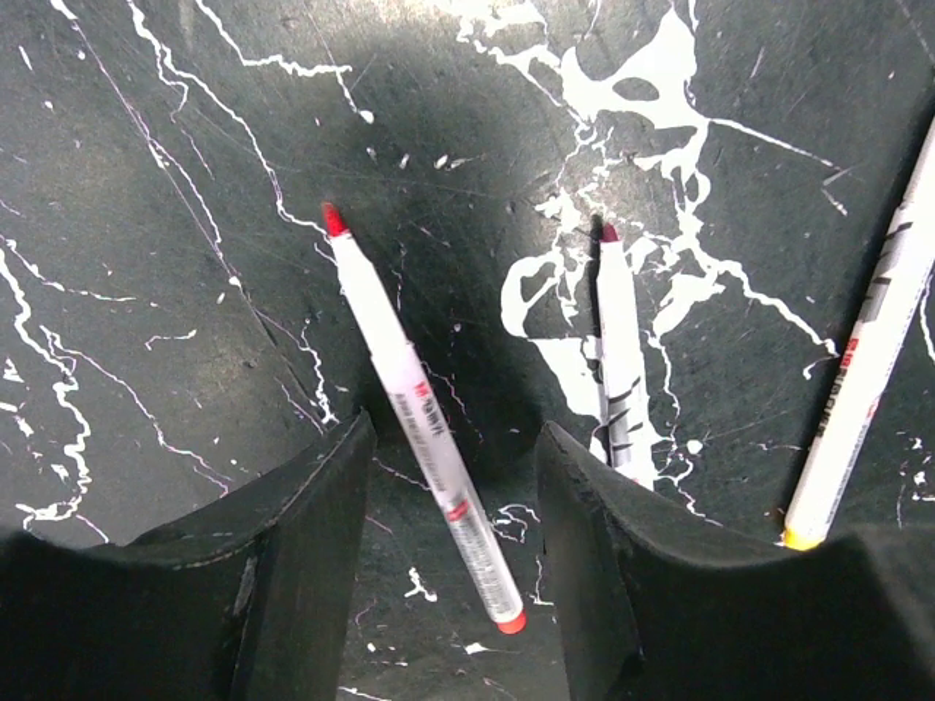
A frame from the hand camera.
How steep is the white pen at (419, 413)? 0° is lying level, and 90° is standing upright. 3 deg
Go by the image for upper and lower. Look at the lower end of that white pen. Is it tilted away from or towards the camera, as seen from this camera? away
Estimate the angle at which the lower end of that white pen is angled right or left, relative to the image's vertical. right by 24 deg
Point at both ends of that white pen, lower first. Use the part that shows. (517, 632) and (325, 203)
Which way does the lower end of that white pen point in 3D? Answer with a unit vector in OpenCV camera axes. (0.33, 0.86, 0.38)
